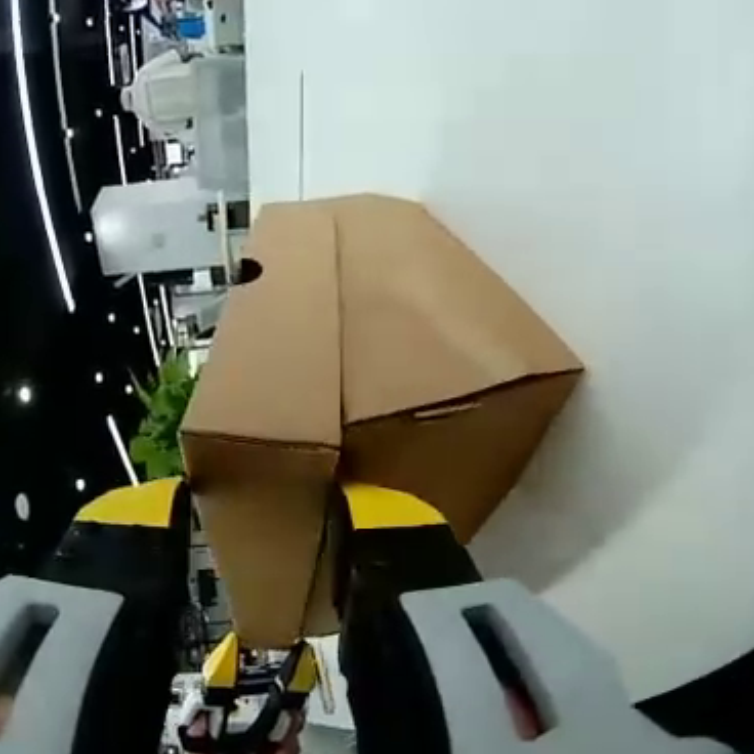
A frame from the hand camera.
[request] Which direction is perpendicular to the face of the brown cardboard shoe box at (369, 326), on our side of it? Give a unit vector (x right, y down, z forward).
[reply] x=0.18, y=-0.72, z=-0.67
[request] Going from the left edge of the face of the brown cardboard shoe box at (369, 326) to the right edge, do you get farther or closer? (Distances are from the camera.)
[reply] Farther.
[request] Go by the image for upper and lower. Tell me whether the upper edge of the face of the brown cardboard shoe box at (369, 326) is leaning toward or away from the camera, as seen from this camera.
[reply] Away from the camera.
